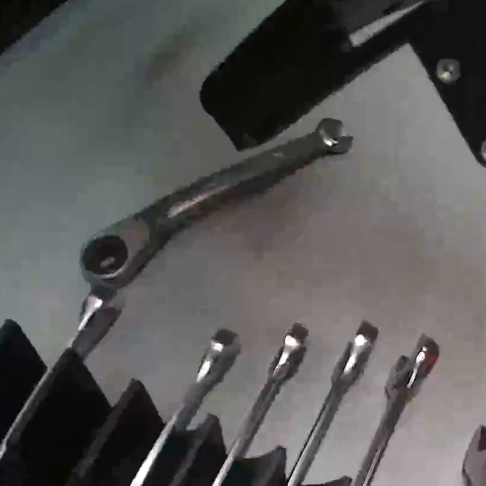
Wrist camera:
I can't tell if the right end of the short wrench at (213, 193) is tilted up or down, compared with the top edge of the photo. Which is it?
Up
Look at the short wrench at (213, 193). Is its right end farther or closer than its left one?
Farther
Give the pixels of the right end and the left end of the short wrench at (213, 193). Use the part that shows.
(347, 128) and (81, 272)
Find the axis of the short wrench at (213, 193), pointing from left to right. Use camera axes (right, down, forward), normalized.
[0.73, -0.45, 0.51]
